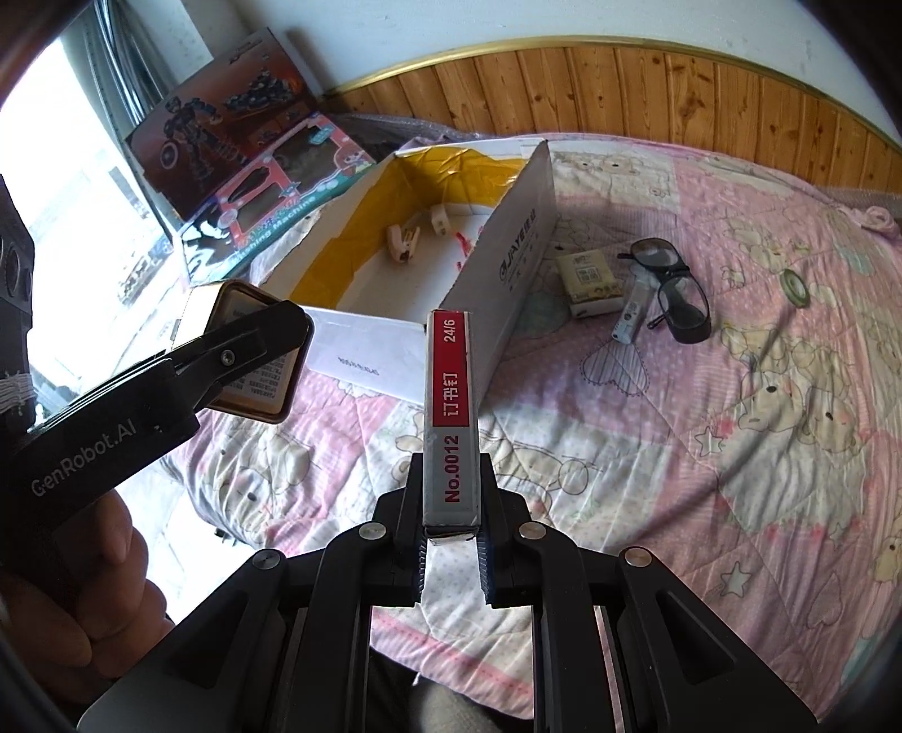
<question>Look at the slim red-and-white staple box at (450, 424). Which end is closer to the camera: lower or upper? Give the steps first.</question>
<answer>Ends: lower (453, 537); upper (447, 310)
Axis, upper to lower (right, down, forward): x=0.02, y=0.85, z=-0.52
Result: the lower end</answer>
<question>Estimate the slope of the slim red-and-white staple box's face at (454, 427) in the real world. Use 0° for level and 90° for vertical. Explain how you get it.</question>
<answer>Normal (right, down, forward): x=0.08, y=-0.52, z=-0.85
Up: x=-0.28, y=-0.56, z=-0.78
Result: 21 degrees</answer>
